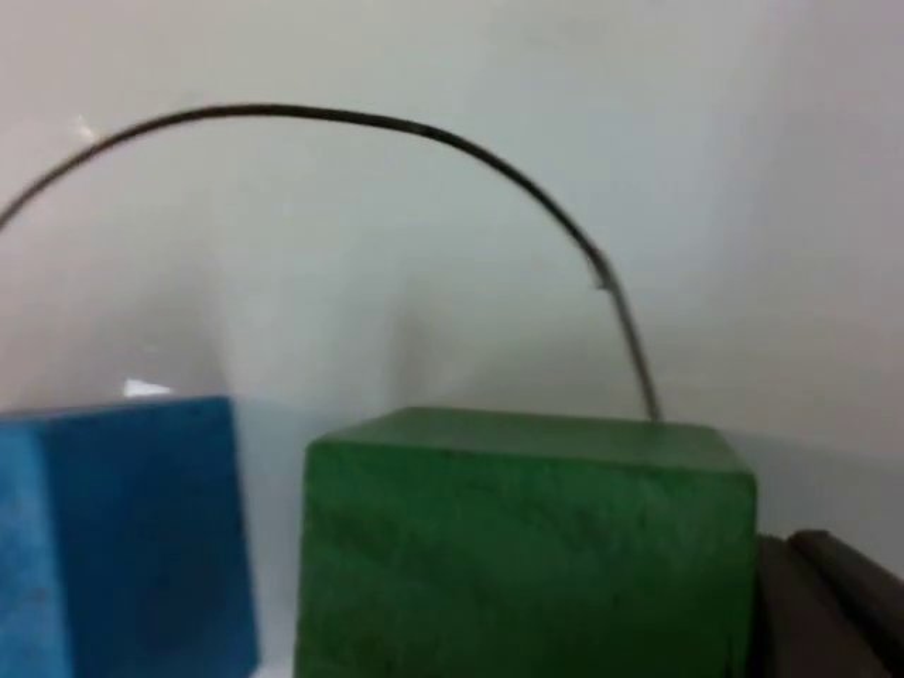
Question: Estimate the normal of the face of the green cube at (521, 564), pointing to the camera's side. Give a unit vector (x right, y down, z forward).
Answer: x=-0.14, y=-0.05, z=-0.99

